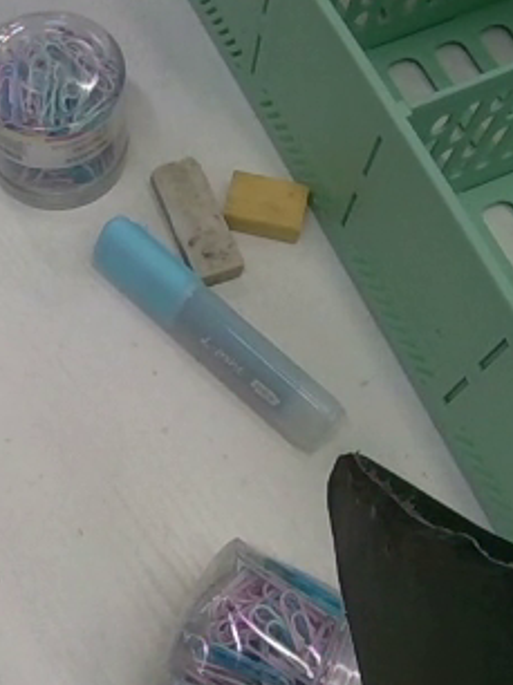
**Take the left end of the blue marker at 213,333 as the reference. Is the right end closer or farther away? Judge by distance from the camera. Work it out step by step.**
Ends: right 326,435; left 100,232
Axis, left to right (right, down, forward): (0.74, 0.66, -0.14)
Result: Closer

